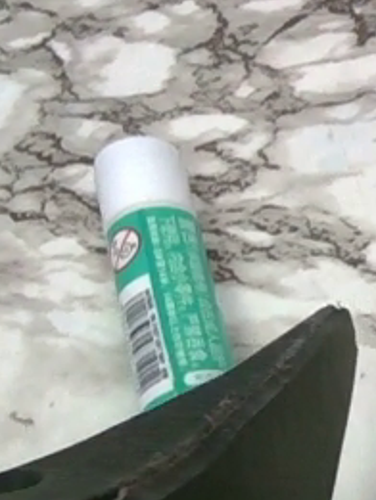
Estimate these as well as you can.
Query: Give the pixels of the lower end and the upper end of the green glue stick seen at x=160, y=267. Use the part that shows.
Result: x=193, y=396 and x=127, y=137
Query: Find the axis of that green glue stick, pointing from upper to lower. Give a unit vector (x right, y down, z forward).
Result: [0.21, 0.81, -0.54]
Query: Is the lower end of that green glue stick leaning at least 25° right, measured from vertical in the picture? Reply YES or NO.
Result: NO
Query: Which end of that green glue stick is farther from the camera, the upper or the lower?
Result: Upper
